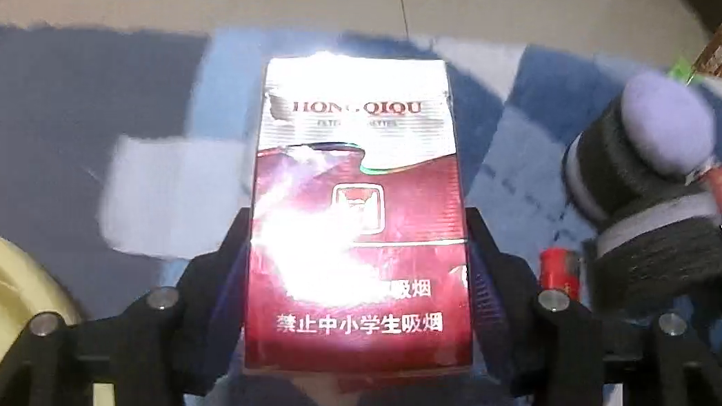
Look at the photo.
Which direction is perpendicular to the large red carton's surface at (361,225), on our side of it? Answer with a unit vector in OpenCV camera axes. x=0.01, y=-0.29, z=-0.96
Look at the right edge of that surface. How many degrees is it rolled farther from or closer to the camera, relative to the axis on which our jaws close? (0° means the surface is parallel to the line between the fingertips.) Closer by 1°.
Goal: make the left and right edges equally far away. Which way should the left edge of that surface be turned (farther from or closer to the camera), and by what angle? Turn it farther from the camera by 1°.
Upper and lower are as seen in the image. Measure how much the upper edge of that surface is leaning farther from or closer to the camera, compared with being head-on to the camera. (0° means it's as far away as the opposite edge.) Farther by 14°.
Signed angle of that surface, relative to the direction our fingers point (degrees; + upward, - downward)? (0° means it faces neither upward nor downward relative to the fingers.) 45
